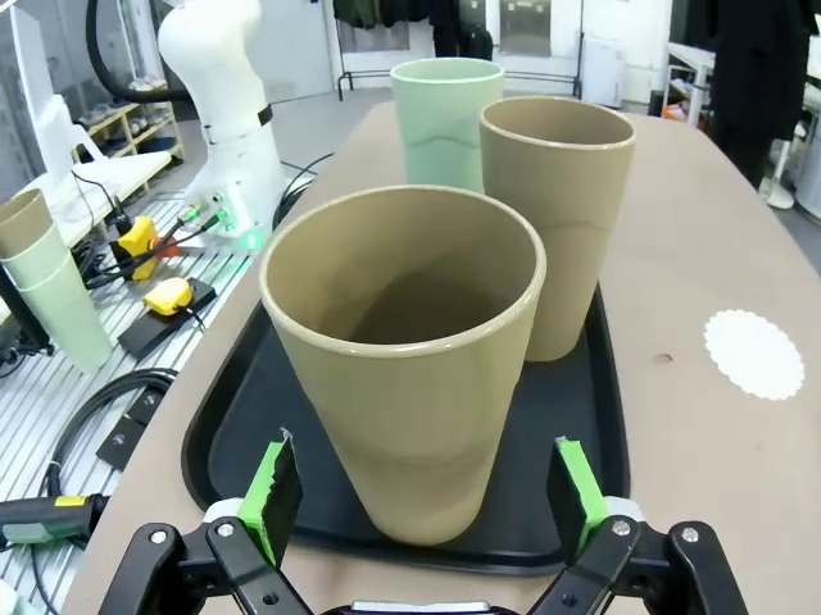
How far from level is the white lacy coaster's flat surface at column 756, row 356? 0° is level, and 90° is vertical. 0°
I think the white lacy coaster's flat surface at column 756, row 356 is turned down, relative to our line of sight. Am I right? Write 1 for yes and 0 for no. 0
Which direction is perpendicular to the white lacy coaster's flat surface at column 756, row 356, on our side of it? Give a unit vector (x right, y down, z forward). (-0.06, -0.75, -0.66)
